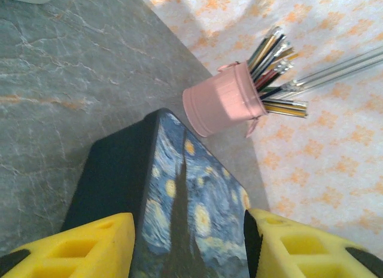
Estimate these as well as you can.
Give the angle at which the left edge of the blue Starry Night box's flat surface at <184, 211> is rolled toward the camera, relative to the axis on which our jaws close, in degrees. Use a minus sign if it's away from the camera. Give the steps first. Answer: Normal (right, down, forward): [0.85, -0.32, -0.43]
Line between the fingertips: [1.00, -0.02, -0.01]
Result: 59
